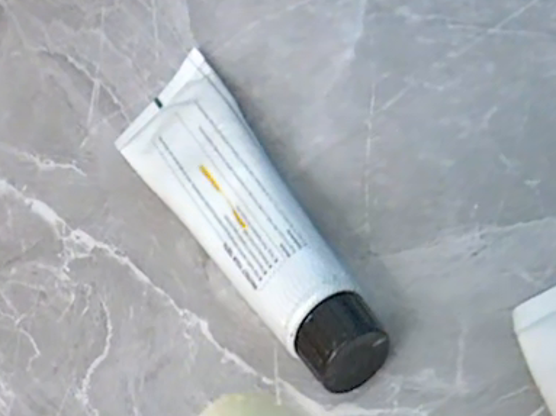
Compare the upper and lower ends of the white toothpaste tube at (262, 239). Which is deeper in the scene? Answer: upper
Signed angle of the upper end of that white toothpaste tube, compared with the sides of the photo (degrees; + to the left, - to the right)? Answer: 36
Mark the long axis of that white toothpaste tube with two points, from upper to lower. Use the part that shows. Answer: (152, 89) and (365, 380)
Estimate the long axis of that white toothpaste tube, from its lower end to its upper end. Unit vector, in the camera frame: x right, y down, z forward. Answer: (-0.46, -0.53, 0.72)
